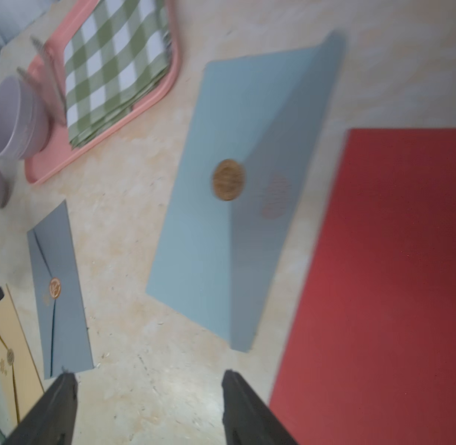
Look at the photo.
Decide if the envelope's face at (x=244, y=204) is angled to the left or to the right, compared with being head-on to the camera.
To the left
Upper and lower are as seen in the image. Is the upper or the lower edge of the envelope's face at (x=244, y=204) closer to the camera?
The lower edge
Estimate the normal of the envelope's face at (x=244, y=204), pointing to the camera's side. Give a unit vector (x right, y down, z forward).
(-0.35, -0.13, -0.93)
